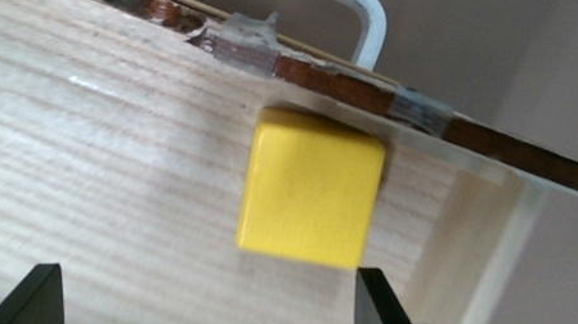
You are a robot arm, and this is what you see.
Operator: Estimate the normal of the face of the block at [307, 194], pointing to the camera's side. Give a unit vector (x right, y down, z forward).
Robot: (0.04, 0.28, -0.96)
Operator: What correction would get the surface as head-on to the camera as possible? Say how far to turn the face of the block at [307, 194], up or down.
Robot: turn it up by 20 degrees
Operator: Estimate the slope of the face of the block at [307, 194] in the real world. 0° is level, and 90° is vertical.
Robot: 2 degrees
